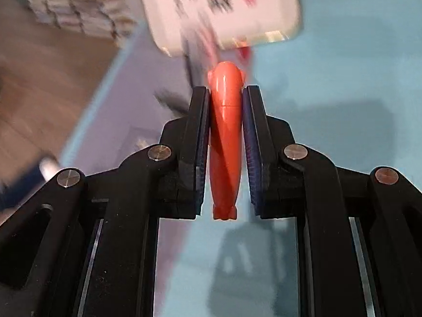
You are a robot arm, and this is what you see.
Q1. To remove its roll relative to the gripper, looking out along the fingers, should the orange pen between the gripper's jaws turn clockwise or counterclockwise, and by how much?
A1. 0°

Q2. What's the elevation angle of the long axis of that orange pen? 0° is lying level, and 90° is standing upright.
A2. 31°

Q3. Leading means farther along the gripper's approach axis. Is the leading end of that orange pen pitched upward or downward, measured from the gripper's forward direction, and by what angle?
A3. up by 59°

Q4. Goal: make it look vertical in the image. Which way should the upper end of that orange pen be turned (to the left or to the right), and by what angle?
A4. 0°

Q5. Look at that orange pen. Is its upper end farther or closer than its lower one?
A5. closer

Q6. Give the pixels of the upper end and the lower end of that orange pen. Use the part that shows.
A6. (226,61) and (225,219)

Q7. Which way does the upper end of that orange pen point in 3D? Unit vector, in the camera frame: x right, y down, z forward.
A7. (0.01, -0.98, -0.19)

